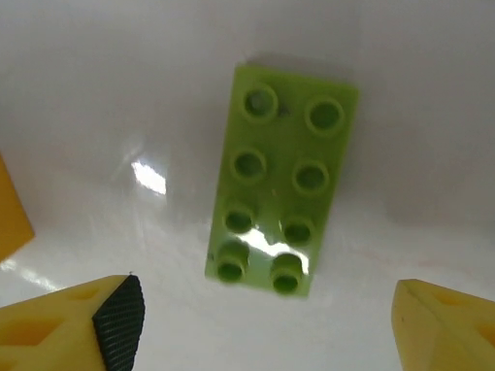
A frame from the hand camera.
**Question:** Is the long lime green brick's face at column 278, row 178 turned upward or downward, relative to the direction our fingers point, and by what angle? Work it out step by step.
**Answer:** Normal (right, down, forward): (-0.20, 0.33, -0.92)
Fingers: (0.04, -0.51, 0.86)
Result: 11 deg upward

